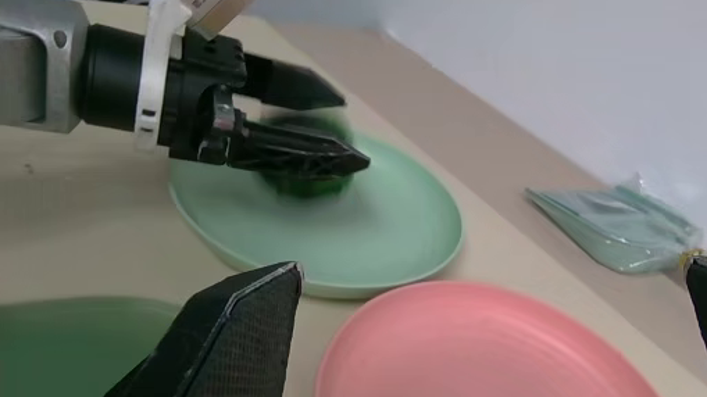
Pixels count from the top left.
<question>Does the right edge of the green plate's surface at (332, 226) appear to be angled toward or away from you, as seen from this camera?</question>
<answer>away from me</answer>
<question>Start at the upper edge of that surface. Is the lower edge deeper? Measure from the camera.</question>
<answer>no</answer>
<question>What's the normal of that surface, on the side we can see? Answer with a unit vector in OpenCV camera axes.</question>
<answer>[0.25, -0.83, -0.50]</answer>
